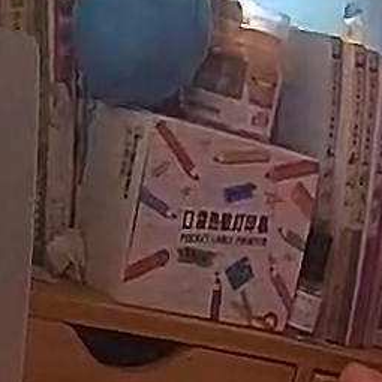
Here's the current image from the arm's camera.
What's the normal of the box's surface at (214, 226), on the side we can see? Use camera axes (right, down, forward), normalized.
x=0.55, y=0.16, z=-0.82

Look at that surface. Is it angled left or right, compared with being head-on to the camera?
right

